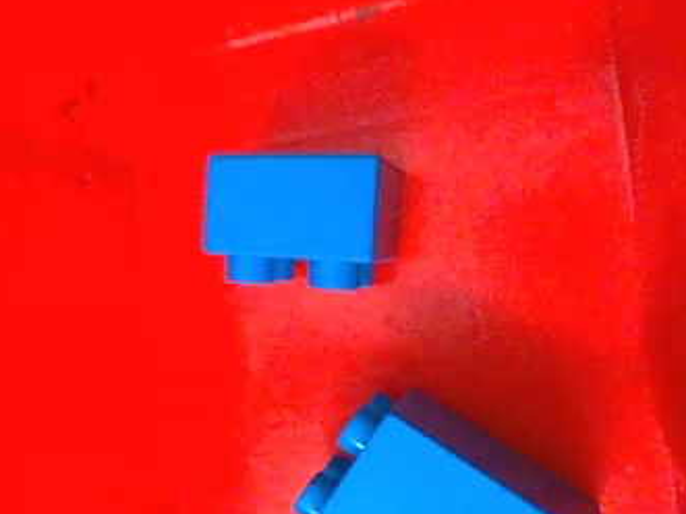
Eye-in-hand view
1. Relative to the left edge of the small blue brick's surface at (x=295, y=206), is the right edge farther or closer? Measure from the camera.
closer
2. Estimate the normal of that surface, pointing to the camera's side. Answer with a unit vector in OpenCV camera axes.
[-0.13, 0.02, -0.99]
